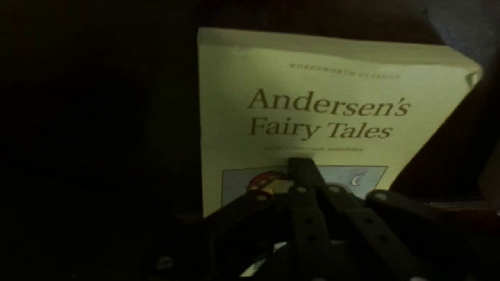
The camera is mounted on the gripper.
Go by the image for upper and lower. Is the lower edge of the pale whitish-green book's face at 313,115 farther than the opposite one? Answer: Yes
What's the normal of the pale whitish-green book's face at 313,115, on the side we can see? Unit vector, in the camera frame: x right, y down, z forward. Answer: [0.05, 0.68, -0.73]
